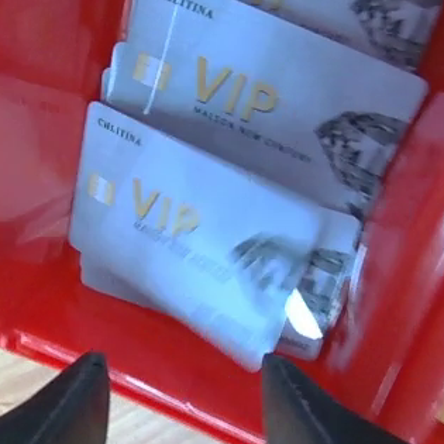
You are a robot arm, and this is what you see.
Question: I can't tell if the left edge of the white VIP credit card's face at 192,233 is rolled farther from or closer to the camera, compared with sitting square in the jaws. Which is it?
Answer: Farther

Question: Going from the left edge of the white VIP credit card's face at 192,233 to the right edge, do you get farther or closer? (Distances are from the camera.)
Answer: Closer

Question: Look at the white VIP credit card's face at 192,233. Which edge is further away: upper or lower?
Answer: Lower

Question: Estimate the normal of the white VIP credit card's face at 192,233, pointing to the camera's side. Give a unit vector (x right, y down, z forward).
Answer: x=-0.25, y=0.29, z=-0.92

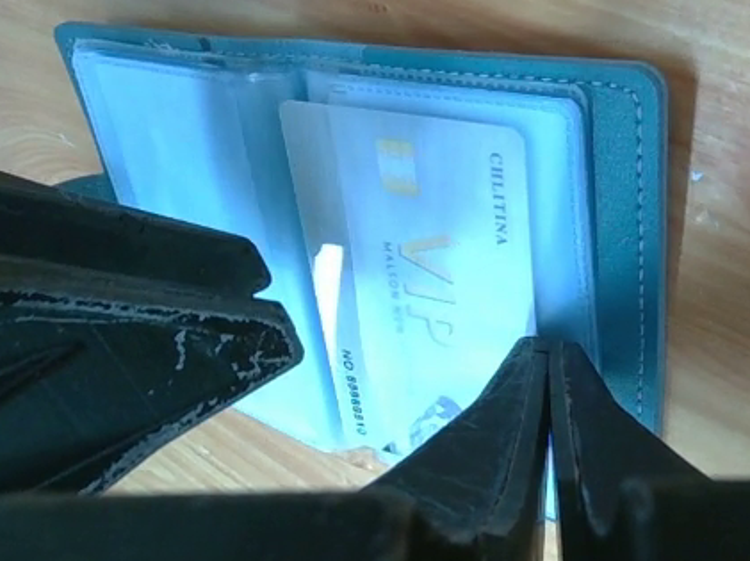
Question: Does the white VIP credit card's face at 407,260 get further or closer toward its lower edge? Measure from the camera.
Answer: Further

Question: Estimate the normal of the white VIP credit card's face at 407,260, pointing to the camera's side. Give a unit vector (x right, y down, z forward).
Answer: x=-0.65, y=0.41, z=-0.64

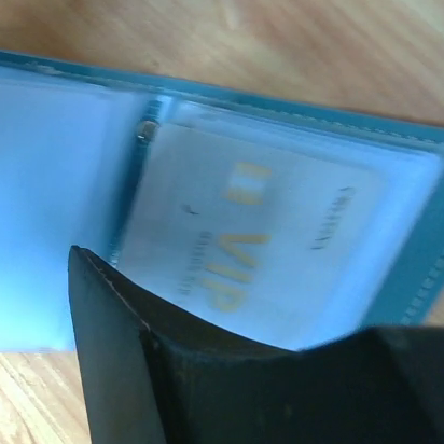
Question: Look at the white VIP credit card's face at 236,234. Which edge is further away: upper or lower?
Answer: Lower

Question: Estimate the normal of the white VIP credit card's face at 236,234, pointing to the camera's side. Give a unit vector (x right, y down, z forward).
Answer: x=-0.02, y=0.30, z=-0.95

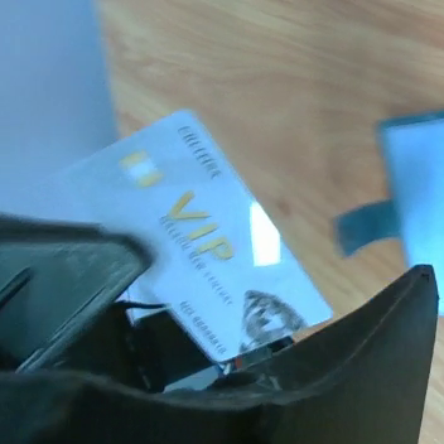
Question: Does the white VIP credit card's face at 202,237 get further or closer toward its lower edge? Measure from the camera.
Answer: Further

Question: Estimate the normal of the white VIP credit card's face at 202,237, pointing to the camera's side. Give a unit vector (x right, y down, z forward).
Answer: x=-0.45, y=0.35, z=-0.82

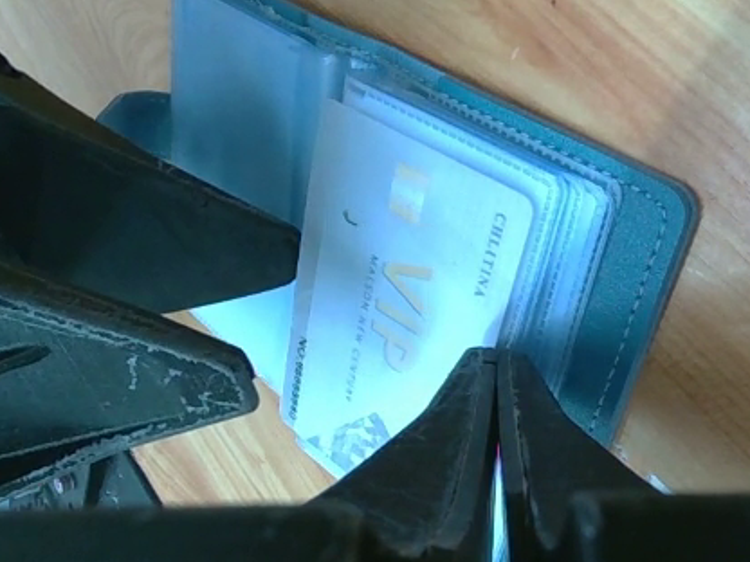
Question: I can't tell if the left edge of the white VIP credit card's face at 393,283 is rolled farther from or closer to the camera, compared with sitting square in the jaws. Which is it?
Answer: Farther

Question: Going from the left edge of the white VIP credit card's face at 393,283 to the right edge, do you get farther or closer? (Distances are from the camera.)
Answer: Closer

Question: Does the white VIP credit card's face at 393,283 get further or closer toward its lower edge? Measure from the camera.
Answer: Further

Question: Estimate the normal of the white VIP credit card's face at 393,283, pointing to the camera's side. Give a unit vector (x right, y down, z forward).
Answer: x=-0.74, y=0.20, z=-0.64

